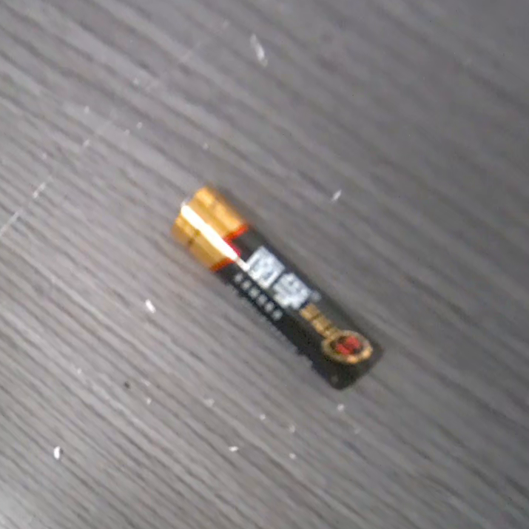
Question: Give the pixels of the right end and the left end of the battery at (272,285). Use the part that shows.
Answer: (365,372) and (184,203)

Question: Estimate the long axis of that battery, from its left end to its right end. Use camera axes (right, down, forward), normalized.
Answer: (0.74, 0.68, -0.01)

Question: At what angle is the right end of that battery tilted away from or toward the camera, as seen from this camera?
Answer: Away by 2 deg

